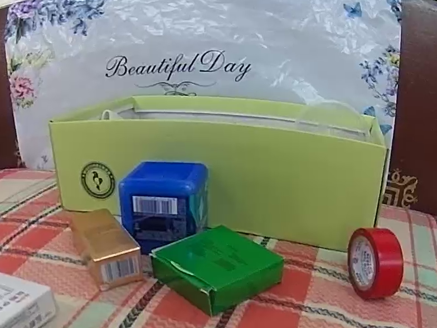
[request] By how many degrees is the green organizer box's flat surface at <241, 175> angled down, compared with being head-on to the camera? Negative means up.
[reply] 19
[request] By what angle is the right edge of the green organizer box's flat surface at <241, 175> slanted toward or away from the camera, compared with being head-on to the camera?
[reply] toward the camera by 15°
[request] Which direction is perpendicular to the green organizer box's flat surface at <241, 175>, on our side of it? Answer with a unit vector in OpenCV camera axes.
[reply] [-0.30, 0.29, -0.91]
